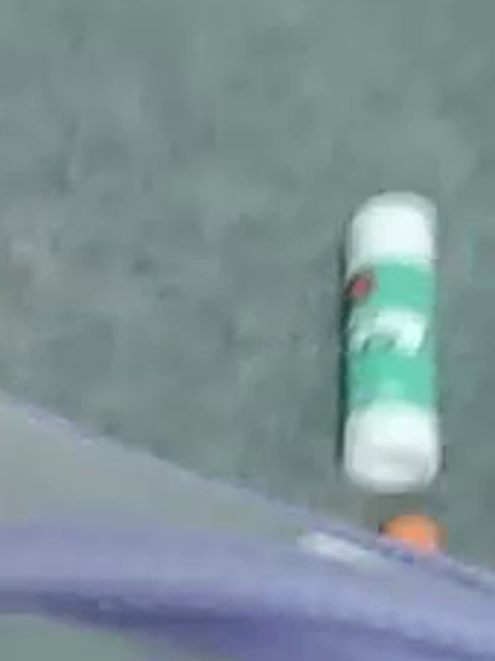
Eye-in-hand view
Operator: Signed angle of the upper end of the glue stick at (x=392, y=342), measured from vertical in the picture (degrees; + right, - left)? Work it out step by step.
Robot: Ends: upper (x=393, y=193); lower (x=390, y=491)
Result: 1
